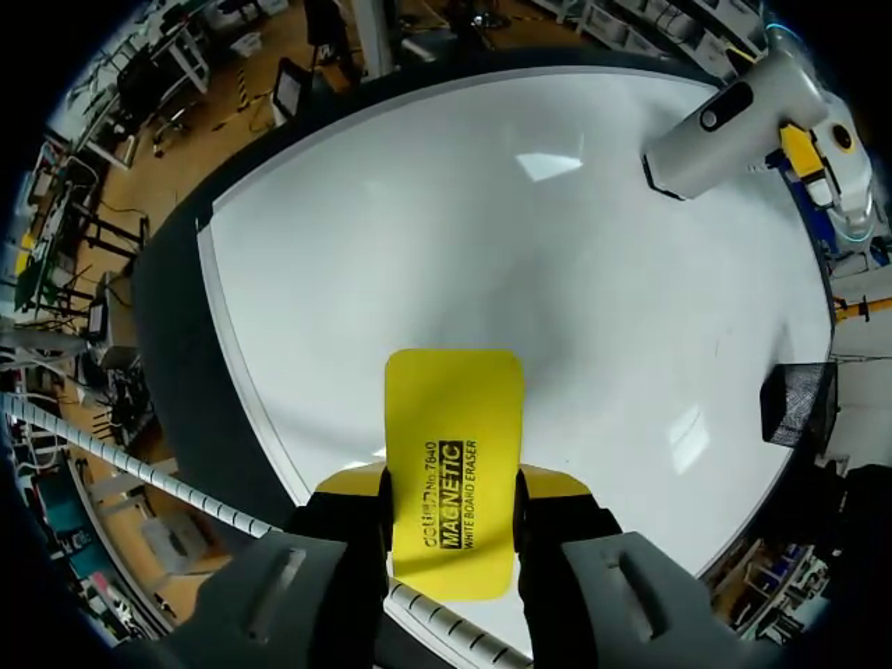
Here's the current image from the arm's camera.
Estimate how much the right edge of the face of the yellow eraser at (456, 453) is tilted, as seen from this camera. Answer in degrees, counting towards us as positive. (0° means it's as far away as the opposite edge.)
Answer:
-4
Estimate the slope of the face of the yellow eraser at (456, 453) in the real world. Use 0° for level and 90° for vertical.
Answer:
6 deg
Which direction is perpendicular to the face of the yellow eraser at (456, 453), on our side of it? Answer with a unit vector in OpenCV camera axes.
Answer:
[0.03, -0.18, -0.98]
